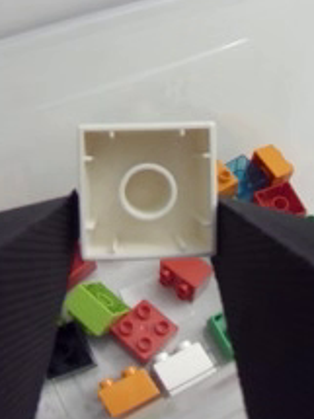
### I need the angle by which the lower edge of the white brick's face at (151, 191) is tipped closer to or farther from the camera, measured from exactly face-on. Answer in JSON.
{"direction": "farther", "degrees": 3}

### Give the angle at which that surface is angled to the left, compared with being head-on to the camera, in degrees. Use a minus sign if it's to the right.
-9

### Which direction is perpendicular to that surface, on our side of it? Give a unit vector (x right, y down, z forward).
[0.18, 0.09, -0.98]

